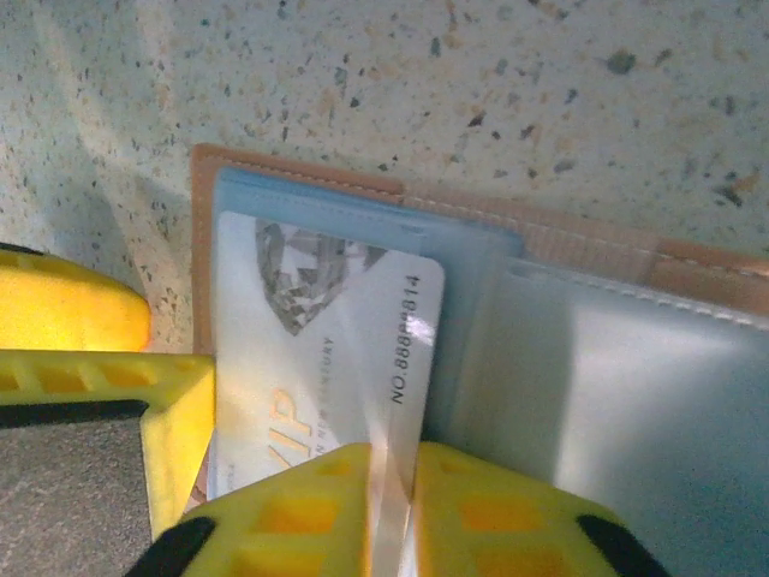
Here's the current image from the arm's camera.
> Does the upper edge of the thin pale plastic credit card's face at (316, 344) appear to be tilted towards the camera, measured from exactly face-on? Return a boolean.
true
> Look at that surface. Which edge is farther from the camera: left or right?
left
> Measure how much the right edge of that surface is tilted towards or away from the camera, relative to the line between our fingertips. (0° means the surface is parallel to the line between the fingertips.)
27° towards
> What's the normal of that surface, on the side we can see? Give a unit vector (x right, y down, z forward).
(-0.46, 0.20, -0.86)
